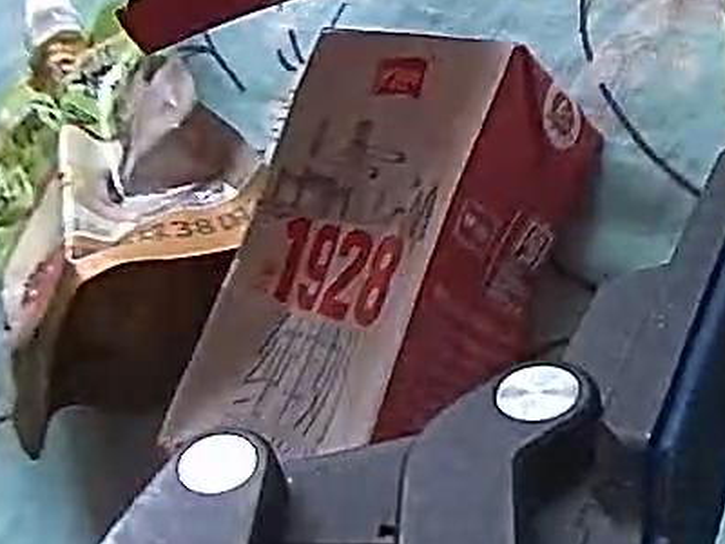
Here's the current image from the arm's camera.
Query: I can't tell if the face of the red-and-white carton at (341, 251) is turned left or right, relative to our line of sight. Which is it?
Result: left
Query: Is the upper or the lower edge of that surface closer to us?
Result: lower
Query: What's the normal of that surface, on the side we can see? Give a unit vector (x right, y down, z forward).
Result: [-0.63, -0.34, -0.70]
